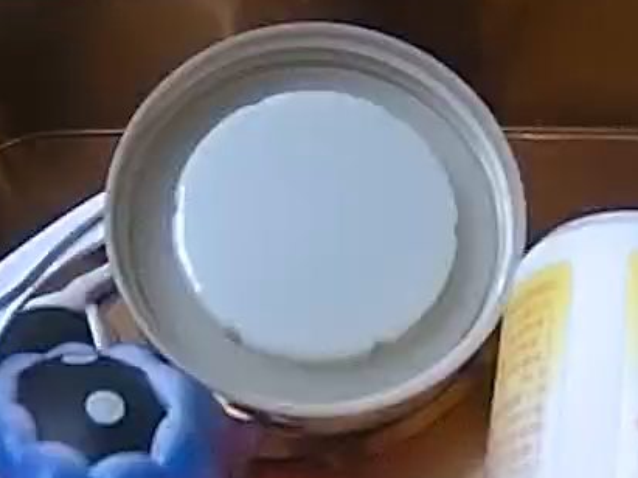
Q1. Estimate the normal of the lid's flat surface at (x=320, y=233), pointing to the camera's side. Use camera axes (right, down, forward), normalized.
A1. [-0.02, -0.34, -0.94]

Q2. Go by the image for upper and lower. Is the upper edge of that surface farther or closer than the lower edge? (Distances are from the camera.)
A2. farther

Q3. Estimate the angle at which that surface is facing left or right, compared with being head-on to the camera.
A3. 1° left

